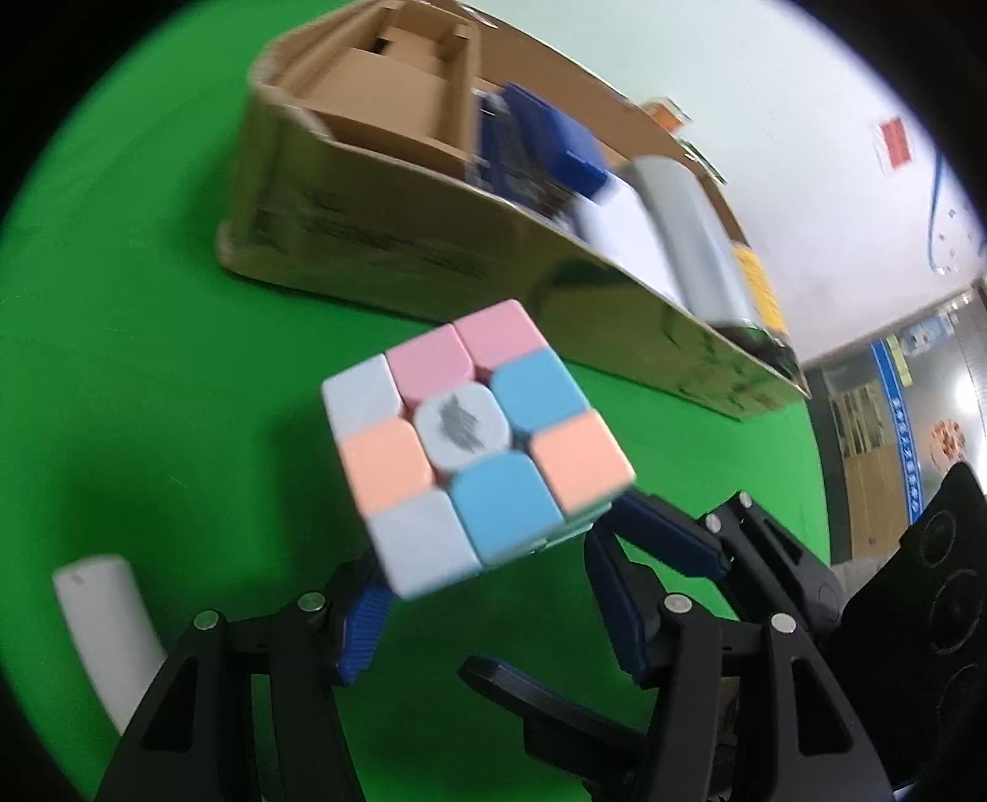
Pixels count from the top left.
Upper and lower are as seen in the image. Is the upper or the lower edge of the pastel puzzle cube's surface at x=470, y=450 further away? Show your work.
Normal (right, down, forward): x=-0.02, y=-0.42, z=-0.91
Result: upper
